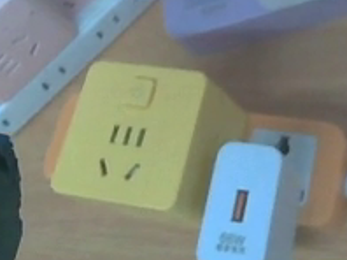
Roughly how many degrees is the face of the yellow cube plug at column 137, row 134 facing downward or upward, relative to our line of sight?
up by 17°

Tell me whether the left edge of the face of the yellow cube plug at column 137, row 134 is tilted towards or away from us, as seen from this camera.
away

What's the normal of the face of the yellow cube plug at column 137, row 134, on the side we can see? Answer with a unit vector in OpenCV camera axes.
[-0.40, -0.27, -0.88]

